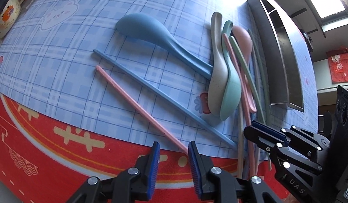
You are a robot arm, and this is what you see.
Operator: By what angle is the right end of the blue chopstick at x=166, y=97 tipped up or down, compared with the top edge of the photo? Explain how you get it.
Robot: Ends: right x=237, y=148; left x=93, y=49
Result: 34° down
